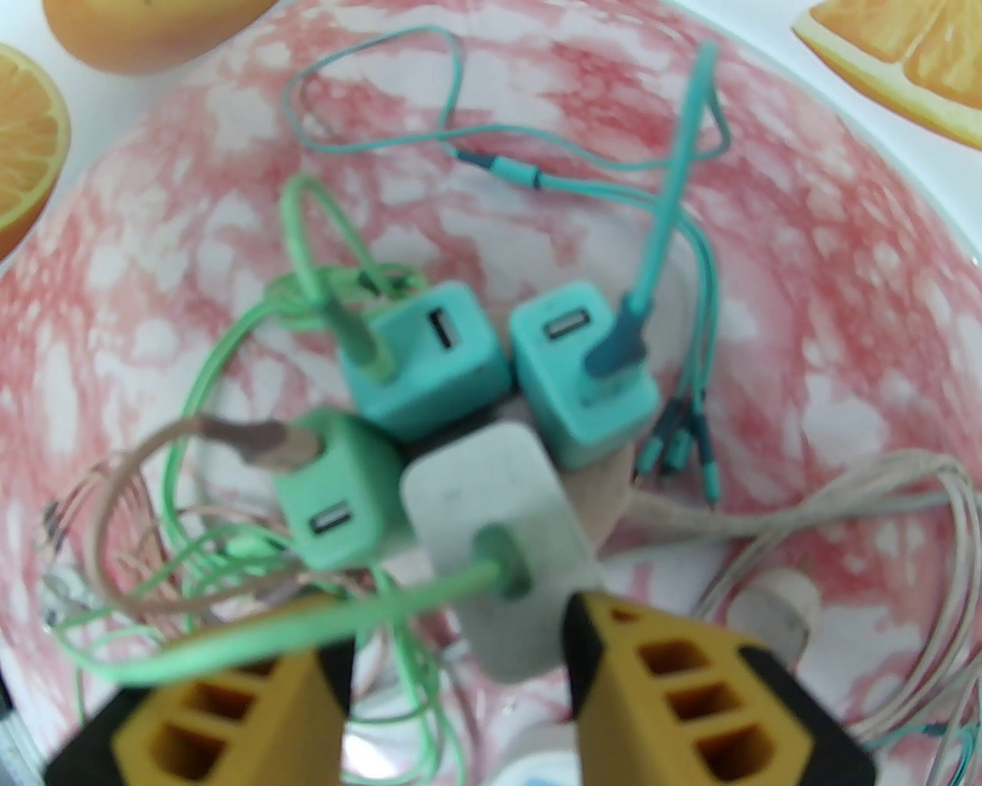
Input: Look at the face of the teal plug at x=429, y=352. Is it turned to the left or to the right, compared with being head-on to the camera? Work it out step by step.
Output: Normal (right, down, forward): x=-0.10, y=-0.27, z=-0.96
Result: To the left.
